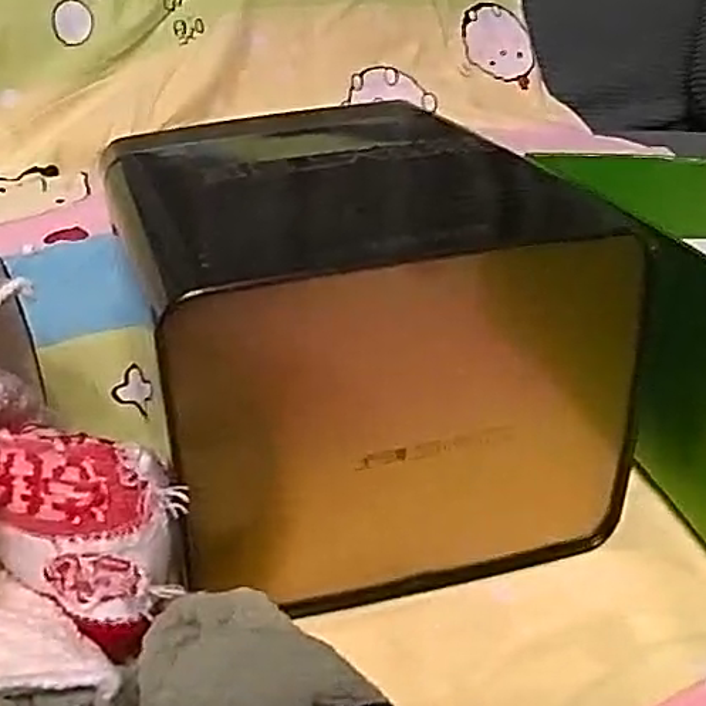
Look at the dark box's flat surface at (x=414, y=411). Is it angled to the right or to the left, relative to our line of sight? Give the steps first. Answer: Normal (right, down, forward): x=0.33, y=0.43, z=-0.84
Result: right
